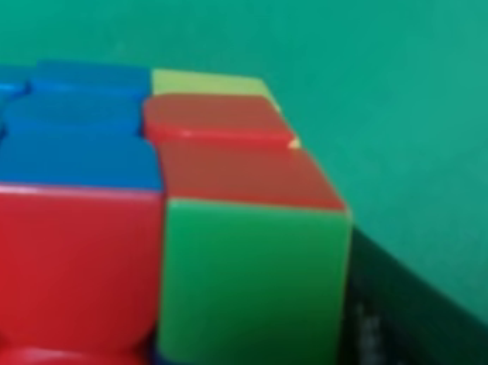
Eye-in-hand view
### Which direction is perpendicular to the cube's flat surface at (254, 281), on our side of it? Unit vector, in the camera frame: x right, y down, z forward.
(0.14, 0.36, -0.92)

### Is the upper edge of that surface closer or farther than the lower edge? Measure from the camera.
Closer.

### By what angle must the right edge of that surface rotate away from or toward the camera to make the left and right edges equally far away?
Turn it toward the camera by 9 degrees.

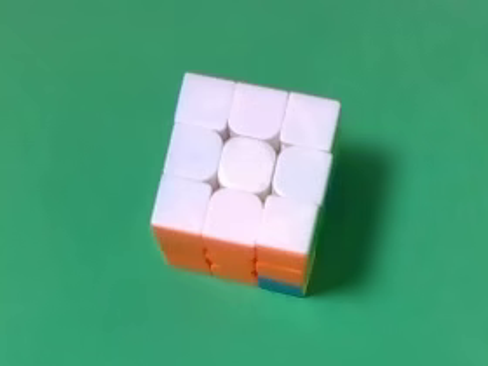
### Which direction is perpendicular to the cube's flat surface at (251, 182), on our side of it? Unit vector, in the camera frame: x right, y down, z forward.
(-0.07, -0.32, -0.94)

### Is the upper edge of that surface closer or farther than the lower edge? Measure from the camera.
Farther.

